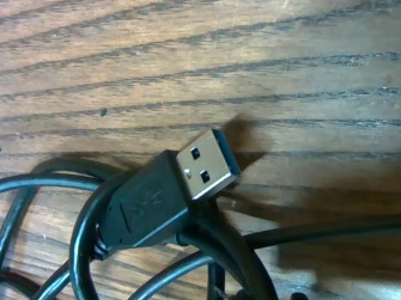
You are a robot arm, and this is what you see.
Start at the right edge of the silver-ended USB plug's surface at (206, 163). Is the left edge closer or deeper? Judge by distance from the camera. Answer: deeper
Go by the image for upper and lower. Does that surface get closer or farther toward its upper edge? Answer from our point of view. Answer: farther
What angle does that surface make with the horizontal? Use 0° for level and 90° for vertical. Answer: 24 degrees
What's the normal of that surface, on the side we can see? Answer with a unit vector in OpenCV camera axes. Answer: x=-0.52, y=-0.15, z=-0.84
